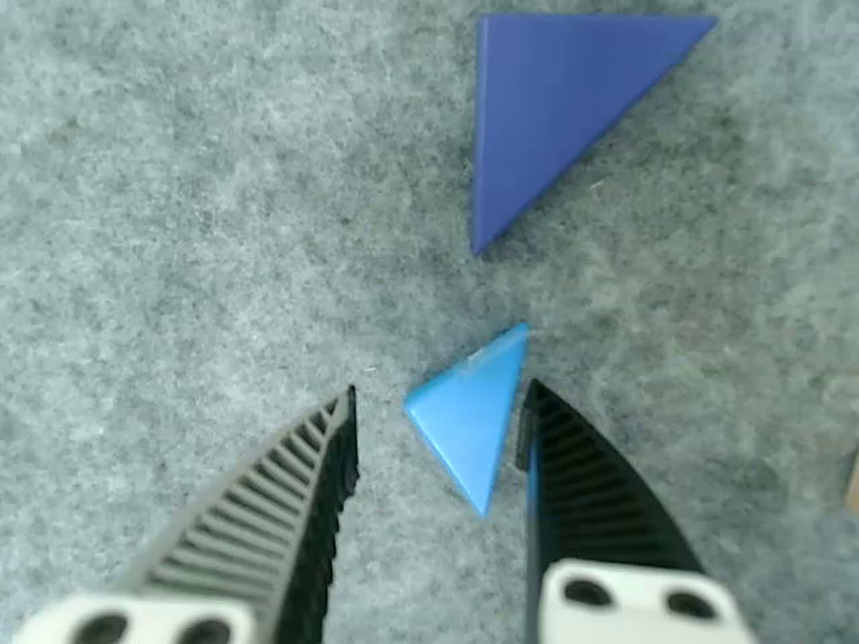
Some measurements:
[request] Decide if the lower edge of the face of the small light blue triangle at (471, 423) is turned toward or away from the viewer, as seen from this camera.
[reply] Away
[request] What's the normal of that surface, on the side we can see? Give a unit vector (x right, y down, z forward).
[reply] (-0.04, 0.18, -0.98)
